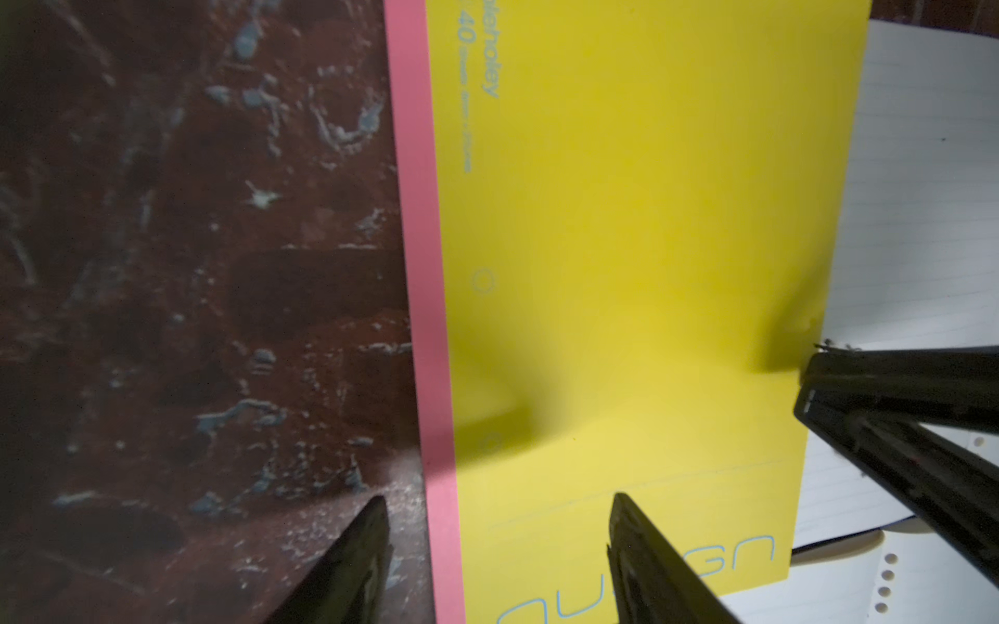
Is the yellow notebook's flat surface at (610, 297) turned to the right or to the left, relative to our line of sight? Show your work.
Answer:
Normal (right, down, forward): (0.23, 0.19, -0.95)
Result: to the right
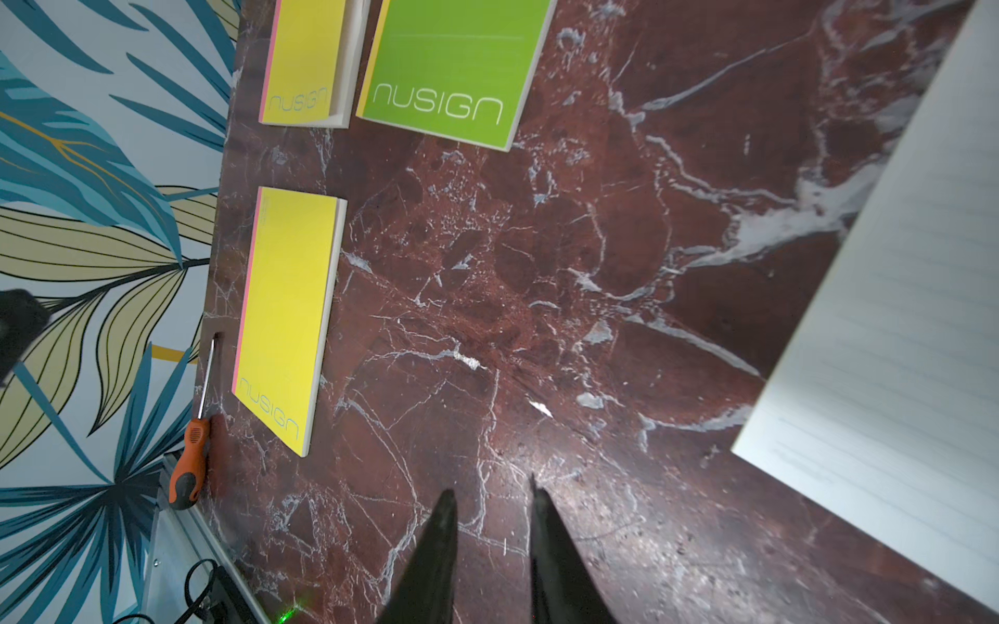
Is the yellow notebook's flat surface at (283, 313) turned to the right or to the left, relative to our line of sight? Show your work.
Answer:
Normal (right, down, forward): (-0.53, -0.02, -0.85)
Result: to the left
